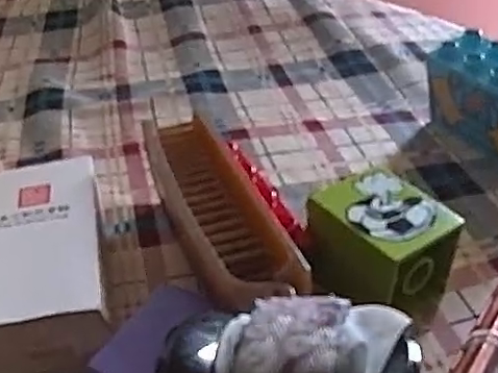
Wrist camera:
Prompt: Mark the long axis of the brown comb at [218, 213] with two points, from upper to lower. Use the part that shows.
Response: [158, 113] and [280, 312]

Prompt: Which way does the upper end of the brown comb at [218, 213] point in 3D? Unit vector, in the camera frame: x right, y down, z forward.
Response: x=-0.38, y=-0.53, z=0.76

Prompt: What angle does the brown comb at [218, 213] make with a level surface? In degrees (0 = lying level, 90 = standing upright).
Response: 1 degree

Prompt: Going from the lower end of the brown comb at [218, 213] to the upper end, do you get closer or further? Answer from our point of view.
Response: Further

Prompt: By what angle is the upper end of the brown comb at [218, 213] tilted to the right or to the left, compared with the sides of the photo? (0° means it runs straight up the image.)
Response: 32 degrees to the left

